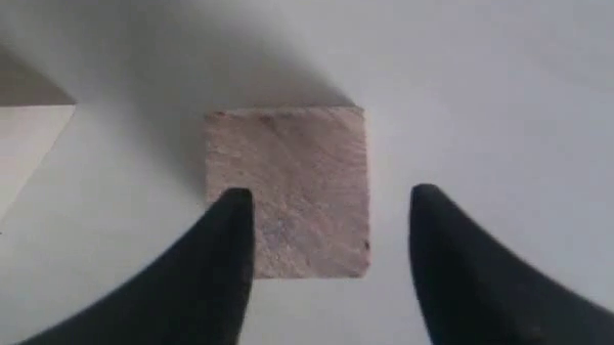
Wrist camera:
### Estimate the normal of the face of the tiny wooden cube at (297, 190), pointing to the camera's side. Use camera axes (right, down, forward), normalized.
[-0.08, 0.11, -0.99]

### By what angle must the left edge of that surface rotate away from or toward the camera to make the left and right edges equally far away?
Turn it toward the camera by 6 degrees

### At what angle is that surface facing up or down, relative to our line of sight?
Down by 8 degrees

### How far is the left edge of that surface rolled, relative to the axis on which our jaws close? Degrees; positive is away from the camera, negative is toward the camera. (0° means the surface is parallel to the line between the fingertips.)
4

